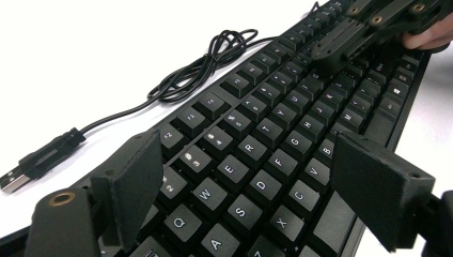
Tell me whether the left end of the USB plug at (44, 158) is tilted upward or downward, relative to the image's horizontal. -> Downward
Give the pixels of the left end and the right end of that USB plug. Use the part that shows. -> (0, 189) and (80, 133)
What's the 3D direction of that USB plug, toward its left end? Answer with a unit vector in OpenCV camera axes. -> [-0.63, 0.64, -0.45]
